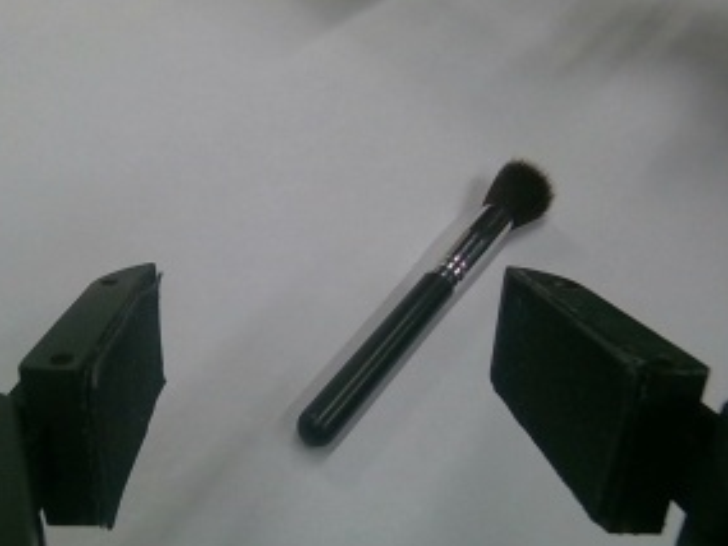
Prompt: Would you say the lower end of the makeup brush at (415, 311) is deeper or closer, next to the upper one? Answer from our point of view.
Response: closer

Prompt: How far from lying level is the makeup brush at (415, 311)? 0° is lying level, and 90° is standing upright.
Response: 1°

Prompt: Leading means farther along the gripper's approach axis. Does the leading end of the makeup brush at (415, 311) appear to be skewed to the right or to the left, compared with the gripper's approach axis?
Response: right

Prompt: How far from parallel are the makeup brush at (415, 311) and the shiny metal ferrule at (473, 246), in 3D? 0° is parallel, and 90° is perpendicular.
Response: 2°

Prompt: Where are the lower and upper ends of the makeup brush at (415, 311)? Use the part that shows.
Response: (302, 440) and (538, 171)

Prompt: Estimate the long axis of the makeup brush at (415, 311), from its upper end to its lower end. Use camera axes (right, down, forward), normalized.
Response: x=-0.56, y=0.56, z=-0.62

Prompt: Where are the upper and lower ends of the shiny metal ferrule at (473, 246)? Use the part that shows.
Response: (504, 210) and (443, 280)

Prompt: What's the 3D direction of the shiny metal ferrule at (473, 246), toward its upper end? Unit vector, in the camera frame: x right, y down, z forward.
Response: x=0.57, y=-0.58, z=0.59

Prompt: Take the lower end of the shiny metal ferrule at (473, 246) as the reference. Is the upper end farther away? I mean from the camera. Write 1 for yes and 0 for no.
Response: 1

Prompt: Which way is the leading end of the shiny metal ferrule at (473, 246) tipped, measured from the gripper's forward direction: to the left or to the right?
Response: right

